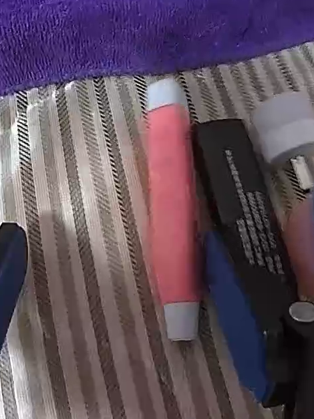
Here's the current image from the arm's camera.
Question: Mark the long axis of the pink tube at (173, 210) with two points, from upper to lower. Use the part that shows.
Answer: (162, 79) and (181, 340)

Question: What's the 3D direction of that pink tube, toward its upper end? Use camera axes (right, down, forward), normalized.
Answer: x=-0.06, y=-0.96, z=0.28

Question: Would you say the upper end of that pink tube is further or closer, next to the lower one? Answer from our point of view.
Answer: Further

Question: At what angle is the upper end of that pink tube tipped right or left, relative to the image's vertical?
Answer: Left by 4°

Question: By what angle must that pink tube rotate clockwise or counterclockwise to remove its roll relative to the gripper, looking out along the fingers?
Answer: Turn it clockwise by 2°

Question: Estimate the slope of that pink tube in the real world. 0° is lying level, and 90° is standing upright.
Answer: 3°

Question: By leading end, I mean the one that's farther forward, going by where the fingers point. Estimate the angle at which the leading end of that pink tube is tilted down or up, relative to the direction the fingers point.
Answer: Up by 47°

